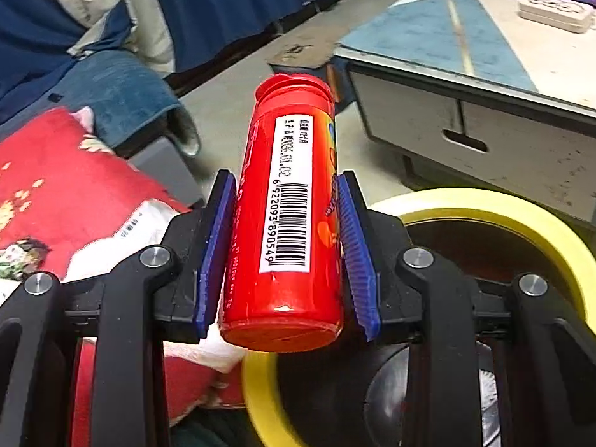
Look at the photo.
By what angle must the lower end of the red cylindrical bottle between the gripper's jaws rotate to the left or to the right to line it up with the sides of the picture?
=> turn it right by 3°
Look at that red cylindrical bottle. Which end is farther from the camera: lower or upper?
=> upper
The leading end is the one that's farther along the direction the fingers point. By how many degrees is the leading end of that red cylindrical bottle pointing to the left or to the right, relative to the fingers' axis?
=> right by 3°
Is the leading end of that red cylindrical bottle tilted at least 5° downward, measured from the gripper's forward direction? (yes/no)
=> no
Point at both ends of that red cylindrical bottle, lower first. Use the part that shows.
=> (279, 352) and (293, 74)
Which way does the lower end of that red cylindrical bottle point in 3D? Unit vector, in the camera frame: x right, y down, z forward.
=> x=-0.02, y=0.83, z=-0.55
